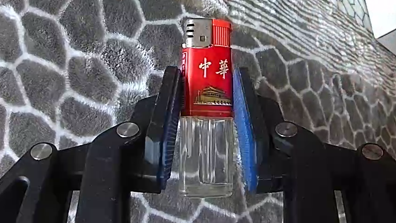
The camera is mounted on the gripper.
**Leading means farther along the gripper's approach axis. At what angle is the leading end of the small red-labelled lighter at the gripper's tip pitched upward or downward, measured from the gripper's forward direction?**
54° upward

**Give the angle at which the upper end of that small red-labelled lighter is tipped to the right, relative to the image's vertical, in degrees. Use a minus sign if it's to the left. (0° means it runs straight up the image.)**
0

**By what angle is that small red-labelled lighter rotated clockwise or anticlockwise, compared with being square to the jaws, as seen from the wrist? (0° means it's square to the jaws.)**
1° anticlockwise

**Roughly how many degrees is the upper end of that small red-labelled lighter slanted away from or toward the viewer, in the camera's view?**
1° toward the viewer

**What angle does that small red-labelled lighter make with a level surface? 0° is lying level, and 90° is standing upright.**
10°

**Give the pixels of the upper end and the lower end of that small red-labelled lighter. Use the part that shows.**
x=204, y=18 and x=206, y=197

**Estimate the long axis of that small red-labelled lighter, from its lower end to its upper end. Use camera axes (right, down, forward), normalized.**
[0.00, -1.00, -0.02]

